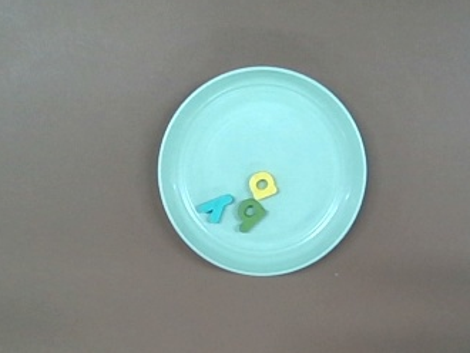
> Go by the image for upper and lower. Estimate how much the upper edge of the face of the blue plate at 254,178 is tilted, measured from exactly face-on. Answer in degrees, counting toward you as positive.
5
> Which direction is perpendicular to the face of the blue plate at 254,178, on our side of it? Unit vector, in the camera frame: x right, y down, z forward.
[-0.02, 0.09, -1.00]
